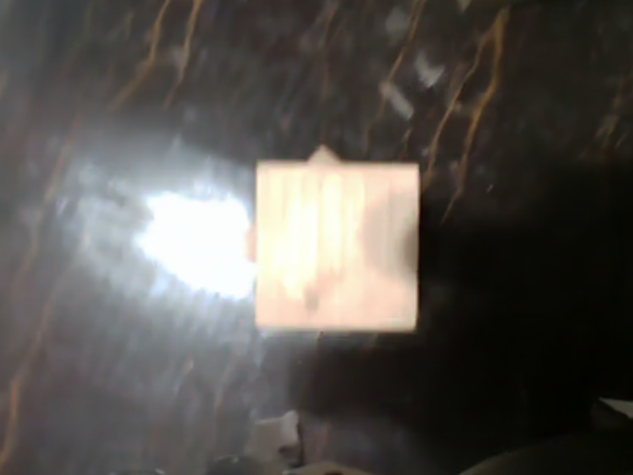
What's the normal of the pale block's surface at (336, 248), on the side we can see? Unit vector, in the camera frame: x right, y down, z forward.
[0.02, -0.03, -1.00]
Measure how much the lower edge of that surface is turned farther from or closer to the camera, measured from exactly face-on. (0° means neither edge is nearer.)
1 deg closer.
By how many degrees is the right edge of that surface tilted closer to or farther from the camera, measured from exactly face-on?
3 deg farther.
